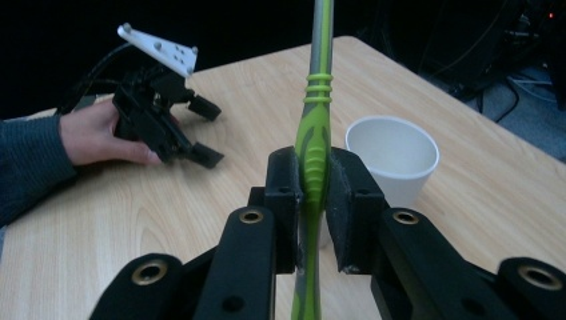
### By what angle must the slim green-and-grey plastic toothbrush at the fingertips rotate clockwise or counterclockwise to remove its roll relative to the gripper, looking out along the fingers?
Turn it 3 degrees counterclockwise.

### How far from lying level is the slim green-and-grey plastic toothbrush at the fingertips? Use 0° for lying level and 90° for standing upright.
46 degrees.

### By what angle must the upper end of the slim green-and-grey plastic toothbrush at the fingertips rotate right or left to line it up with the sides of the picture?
Turn it 3 degrees left.

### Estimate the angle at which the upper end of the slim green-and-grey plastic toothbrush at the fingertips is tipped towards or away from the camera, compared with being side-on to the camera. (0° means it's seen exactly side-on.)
3 degrees towards.

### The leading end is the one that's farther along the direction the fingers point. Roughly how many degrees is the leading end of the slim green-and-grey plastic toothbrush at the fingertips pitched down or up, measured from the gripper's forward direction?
75 degrees up.

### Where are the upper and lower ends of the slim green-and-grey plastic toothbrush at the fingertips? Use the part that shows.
x=324, y=0 and x=304, y=319

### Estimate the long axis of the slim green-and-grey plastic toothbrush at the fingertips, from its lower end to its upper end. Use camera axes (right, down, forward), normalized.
[0.06, -1.00, -0.05]

